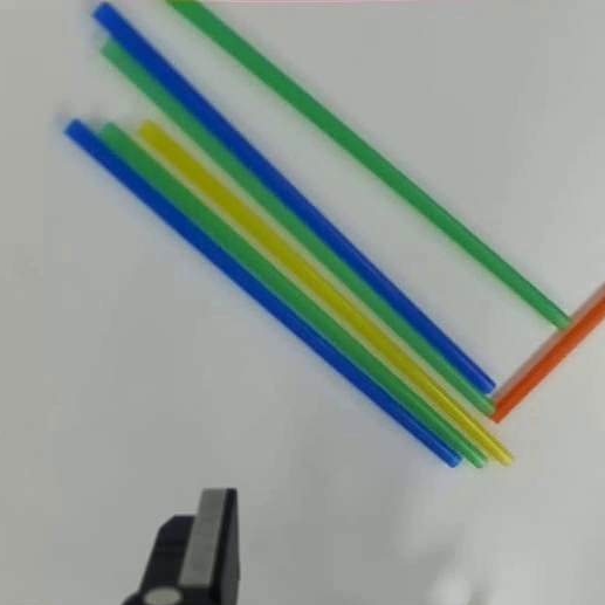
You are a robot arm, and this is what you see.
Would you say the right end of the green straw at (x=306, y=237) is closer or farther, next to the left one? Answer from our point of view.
Farther
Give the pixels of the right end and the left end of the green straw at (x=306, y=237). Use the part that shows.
(x=490, y=412) and (x=105, y=45)
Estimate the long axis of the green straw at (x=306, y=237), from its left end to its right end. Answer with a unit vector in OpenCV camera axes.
(0.71, 0.64, 0.31)
